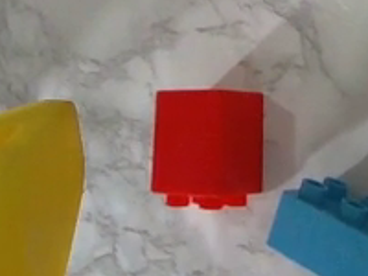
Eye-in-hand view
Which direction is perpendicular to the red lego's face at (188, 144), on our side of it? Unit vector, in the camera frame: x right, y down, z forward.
[-0.61, -0.02, -0.79]
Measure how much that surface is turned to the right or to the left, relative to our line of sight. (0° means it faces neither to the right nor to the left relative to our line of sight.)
37 deg to the left
